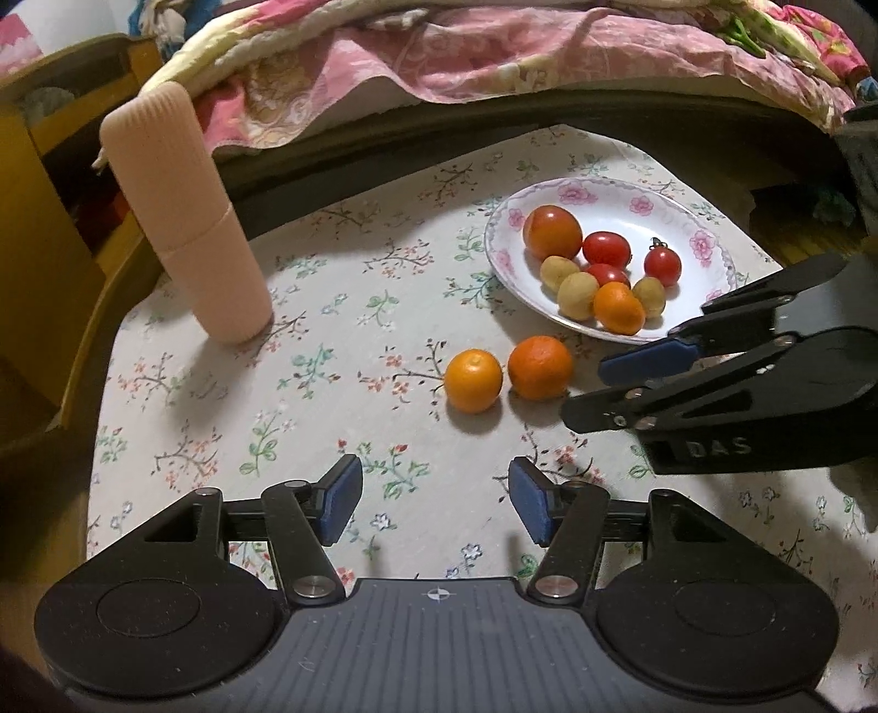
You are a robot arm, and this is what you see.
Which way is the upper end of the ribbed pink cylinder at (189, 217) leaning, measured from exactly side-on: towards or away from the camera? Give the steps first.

Ends: upper (140, 95); lower (251, 337)
Axis, lower to upper (right, down, forward): (-0.08, -0.64, -0.77)
Result: towards the camera

